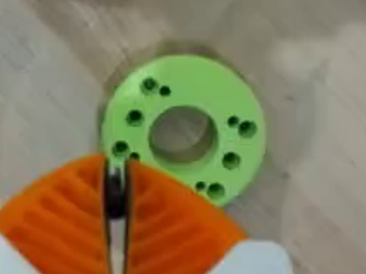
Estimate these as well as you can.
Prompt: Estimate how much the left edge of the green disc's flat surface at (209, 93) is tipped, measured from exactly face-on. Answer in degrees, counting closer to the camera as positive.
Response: 5

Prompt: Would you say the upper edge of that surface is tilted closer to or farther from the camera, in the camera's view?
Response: Closer.

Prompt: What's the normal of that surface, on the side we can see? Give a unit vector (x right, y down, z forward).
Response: [0.04, 0.27, -0.96]

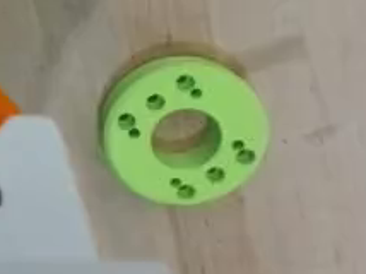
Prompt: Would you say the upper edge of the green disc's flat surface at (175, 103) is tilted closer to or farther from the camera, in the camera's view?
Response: Closer.

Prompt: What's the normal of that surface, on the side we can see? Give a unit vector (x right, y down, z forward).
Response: [0.23, 0.44, -0.87]

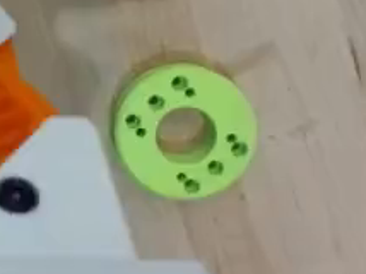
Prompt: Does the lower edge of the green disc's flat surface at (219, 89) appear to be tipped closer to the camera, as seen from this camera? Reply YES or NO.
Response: NO

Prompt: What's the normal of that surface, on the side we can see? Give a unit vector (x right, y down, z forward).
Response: [0.25, 0.29, -0.93]

